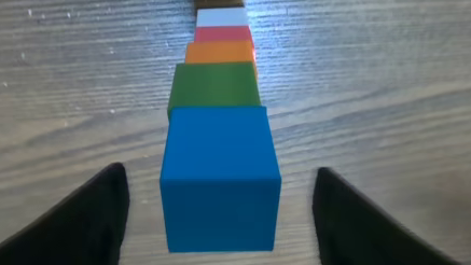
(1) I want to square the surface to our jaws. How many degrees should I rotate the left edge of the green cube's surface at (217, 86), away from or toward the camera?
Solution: Turn it toward the camera by 3 degrees
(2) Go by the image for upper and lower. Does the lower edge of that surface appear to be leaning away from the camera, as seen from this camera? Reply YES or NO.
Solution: NO
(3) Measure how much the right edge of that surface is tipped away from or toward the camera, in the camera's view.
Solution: Toward by 5 degrees
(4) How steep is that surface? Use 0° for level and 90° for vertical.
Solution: 87 degrees
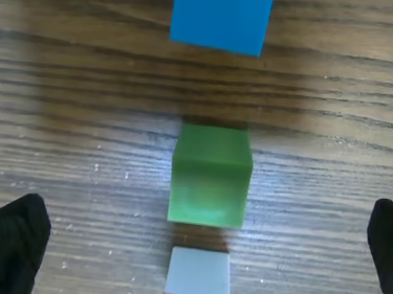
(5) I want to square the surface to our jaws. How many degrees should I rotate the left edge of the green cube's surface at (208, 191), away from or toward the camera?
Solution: Turn it toward the camera by 2 degrees
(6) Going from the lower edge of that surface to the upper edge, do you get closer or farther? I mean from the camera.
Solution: Closer
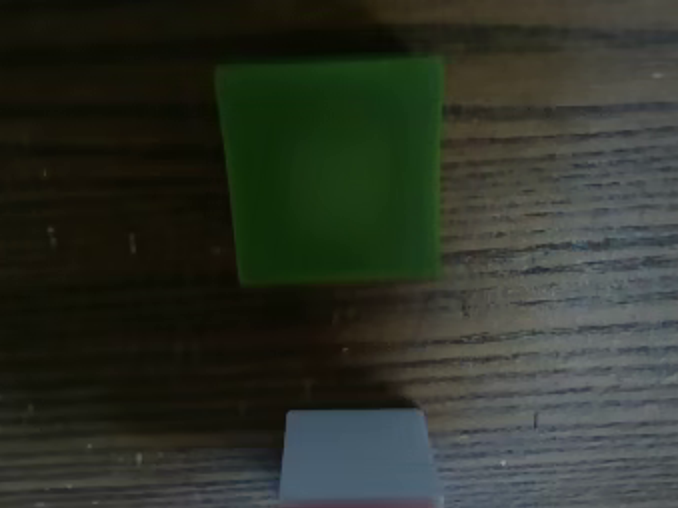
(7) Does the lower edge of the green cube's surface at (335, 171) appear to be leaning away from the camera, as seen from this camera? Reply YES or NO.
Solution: YES
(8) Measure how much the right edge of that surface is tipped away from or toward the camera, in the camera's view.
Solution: Away by 1 degree
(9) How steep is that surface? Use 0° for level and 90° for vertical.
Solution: 1 degree
